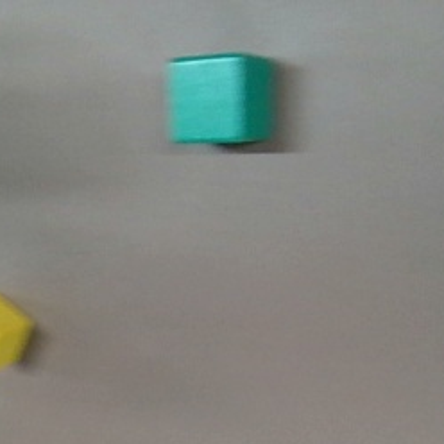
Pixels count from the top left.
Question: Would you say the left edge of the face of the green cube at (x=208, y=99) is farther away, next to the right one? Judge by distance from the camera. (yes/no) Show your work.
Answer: Normal (right, down, forward): (-0.39, 0.14, -0.91)
Result: yes

